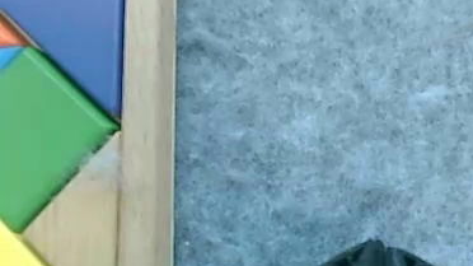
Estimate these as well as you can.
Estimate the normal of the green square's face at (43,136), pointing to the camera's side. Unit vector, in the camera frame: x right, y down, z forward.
(-0.38, -0.21, -0.90)
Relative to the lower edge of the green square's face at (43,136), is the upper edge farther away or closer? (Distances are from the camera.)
Farther away
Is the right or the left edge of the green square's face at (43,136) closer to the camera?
Right
